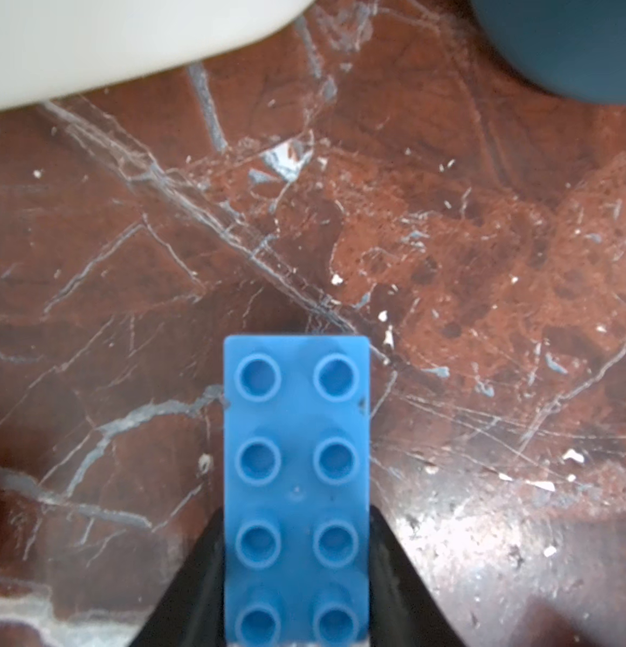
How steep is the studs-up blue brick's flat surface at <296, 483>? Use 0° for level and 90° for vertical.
3 degrees
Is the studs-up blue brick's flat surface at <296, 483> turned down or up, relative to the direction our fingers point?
up
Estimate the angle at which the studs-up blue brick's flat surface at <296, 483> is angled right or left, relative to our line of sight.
0 degrees
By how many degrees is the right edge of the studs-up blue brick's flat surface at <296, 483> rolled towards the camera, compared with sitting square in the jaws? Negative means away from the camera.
1
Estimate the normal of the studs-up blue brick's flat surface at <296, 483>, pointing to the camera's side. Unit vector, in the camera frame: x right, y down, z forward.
x=0.04, y=-0.02, z=-1.00
